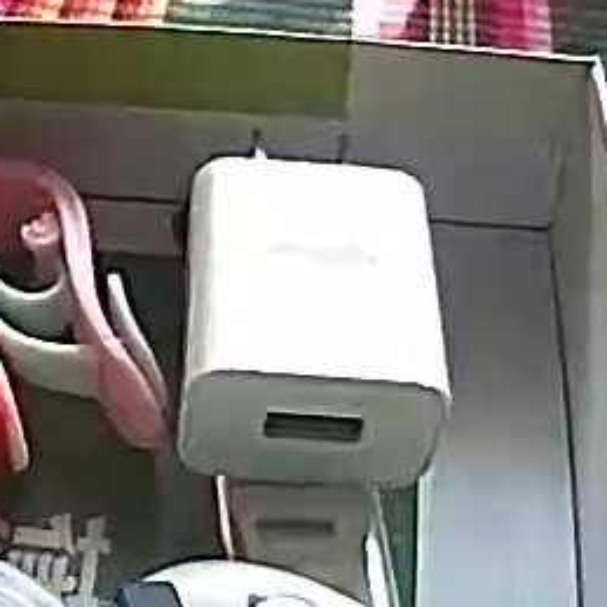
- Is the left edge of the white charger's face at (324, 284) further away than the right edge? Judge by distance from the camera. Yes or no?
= No
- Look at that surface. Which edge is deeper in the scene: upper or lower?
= Upper
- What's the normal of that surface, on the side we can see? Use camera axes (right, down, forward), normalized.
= (0.13, -0.69, -0.71)
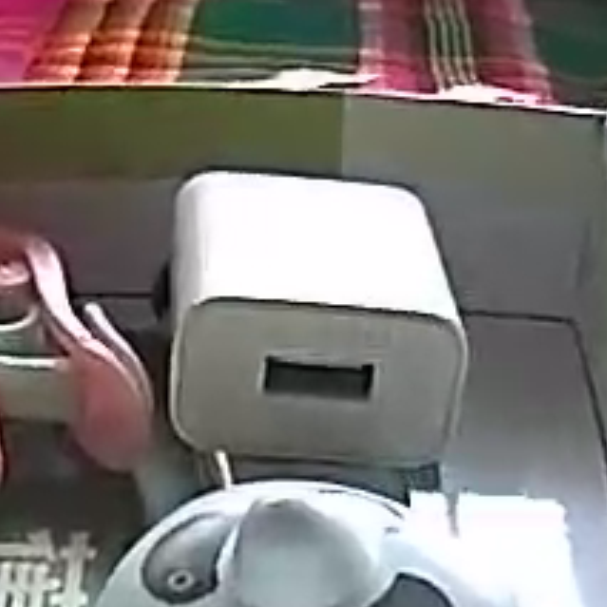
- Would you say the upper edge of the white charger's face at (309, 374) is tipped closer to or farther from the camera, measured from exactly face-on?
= Closer
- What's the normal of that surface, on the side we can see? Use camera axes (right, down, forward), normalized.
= (0.06, 0.38, -0.92)
